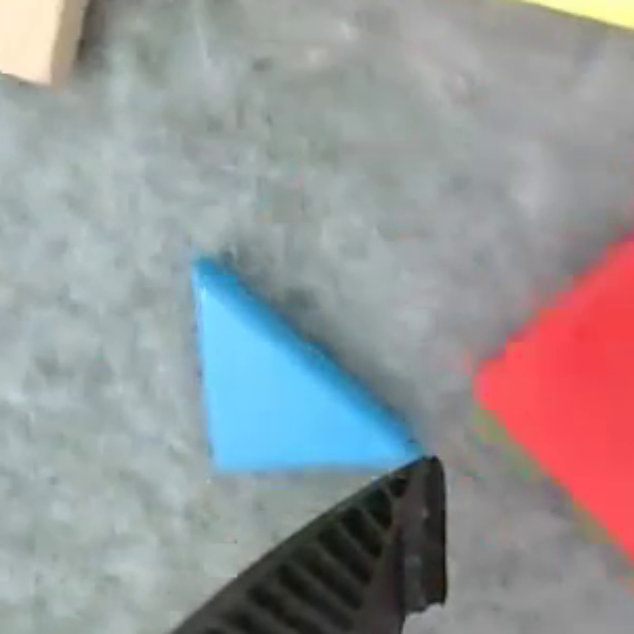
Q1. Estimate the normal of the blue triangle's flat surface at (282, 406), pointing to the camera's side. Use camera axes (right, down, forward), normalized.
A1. x=-0.16, y=0.31, z=-0.94

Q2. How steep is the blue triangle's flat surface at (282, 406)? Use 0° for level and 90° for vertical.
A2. 2°

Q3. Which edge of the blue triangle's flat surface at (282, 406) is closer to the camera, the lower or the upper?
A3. the upper edge

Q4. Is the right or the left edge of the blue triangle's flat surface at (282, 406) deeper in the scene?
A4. the left edge

